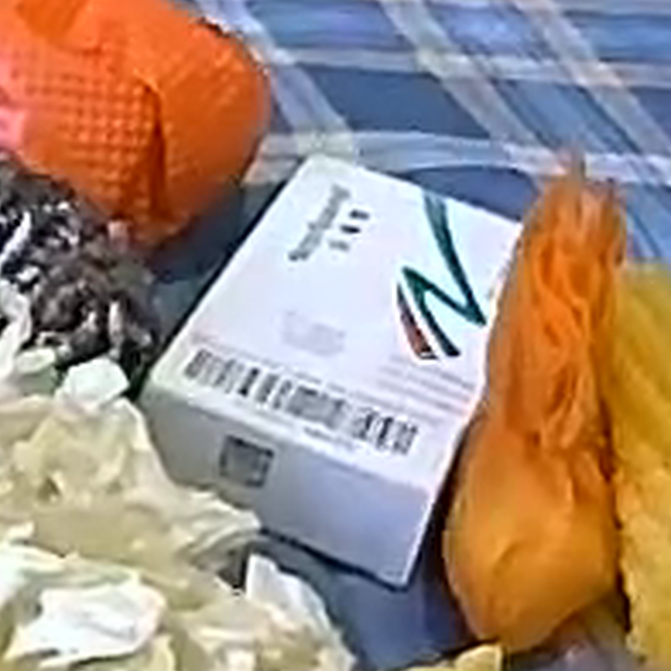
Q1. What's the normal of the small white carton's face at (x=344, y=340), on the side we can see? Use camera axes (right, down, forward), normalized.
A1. [0.22, -0.82, -0.53]

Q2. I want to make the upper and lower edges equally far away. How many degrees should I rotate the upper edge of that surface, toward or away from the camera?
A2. Turn it toward the camera by 57 degrees.

